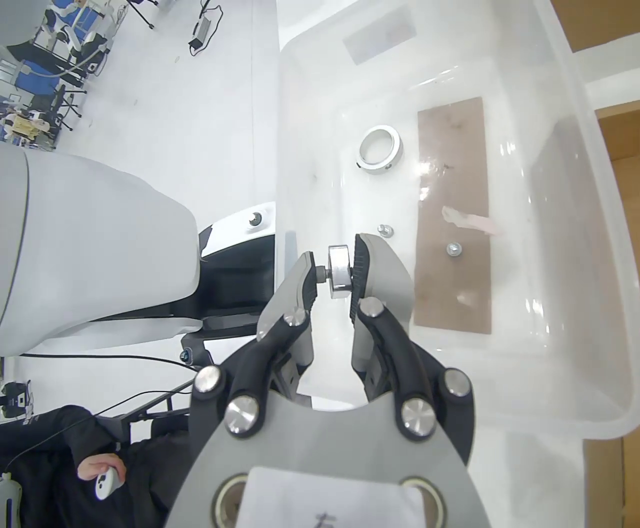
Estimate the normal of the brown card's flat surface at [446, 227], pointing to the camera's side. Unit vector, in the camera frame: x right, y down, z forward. (-0.48, -0.09, -0.87)
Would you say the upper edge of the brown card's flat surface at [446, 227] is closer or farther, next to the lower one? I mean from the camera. farther
